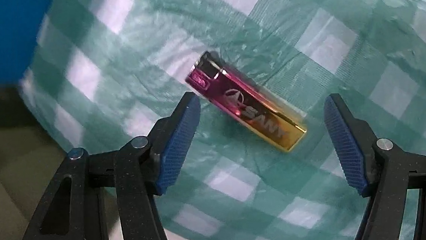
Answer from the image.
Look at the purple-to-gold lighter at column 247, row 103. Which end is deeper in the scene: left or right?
Right.
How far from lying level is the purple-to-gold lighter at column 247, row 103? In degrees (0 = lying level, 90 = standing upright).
1 degree.
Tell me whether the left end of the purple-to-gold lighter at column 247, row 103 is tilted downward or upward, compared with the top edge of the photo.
Up.
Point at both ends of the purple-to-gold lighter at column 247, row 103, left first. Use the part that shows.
column 194, row 65 and column 301, row 139
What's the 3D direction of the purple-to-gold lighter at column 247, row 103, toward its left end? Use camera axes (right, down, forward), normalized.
(-0.81, -0.57, -0.08)
